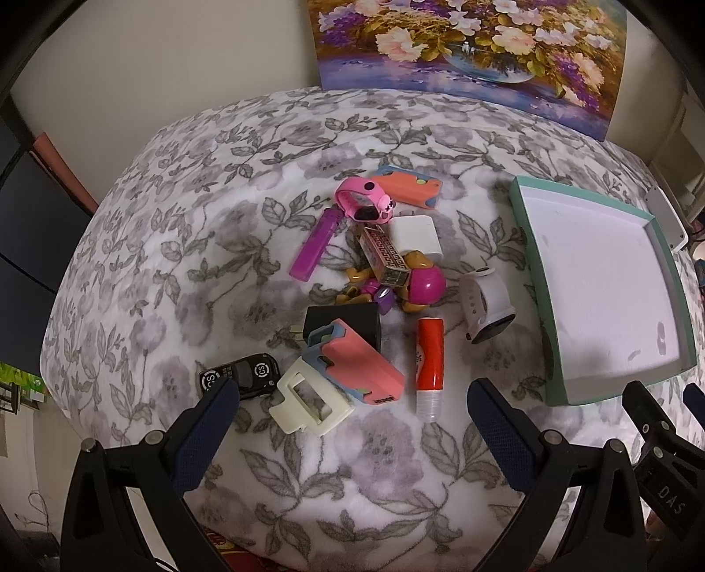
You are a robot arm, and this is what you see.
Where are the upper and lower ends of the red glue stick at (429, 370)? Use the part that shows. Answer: (431, 317) and (425, 422)
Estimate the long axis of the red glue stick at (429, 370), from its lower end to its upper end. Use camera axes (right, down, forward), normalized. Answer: (0.06, -0.97, 0.25)
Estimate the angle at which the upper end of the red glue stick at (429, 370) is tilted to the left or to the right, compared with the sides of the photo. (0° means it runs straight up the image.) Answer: 3° right.
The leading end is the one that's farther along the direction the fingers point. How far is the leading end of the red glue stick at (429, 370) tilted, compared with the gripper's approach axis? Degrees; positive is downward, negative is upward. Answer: -64
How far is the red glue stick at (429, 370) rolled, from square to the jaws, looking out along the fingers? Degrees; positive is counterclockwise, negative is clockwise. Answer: -3
